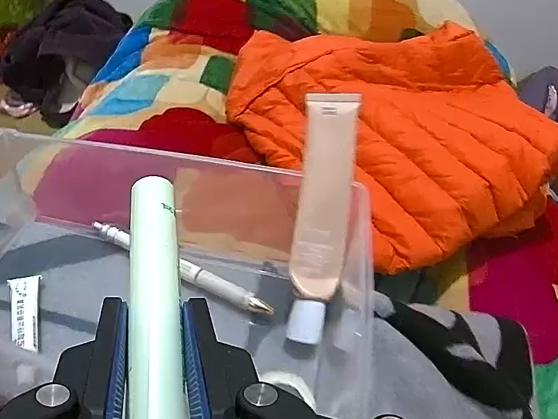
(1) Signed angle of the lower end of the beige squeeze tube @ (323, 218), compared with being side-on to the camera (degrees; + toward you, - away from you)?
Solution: 6
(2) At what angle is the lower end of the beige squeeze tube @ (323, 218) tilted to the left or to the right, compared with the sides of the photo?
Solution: 7° left
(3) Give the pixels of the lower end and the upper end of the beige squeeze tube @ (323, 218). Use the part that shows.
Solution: (303, 343) and (332, 92)
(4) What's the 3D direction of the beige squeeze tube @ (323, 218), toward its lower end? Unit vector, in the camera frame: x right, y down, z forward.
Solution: (-0.13, 0.99, -0.11)
